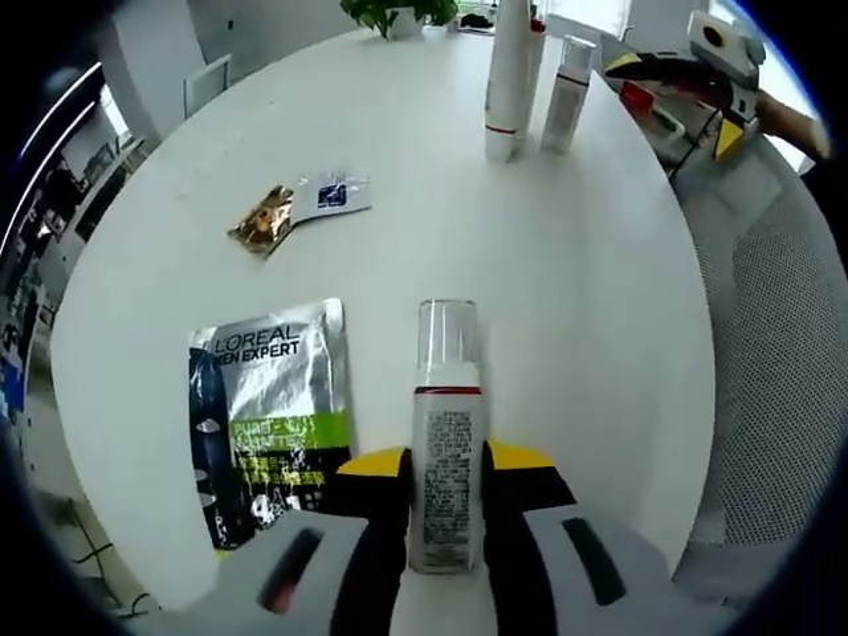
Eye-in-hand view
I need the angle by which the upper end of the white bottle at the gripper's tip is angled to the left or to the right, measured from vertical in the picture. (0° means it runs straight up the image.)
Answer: 0°
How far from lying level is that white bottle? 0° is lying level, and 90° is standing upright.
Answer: 3°
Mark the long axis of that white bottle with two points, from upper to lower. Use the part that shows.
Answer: x=447, y=301 and x=444, y=573
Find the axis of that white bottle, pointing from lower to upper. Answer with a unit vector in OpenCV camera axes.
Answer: x=0.03, y=-0.90, z=0.44
